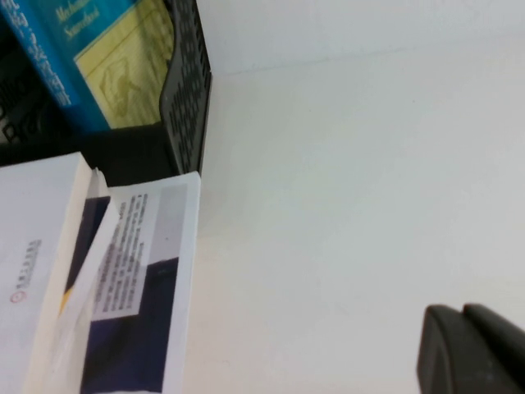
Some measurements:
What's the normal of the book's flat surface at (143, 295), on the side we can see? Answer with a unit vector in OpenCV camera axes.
x=-0.14, y=-0.76, z=-0.64
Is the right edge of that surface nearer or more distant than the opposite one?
nearer
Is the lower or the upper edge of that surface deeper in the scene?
the upper edge
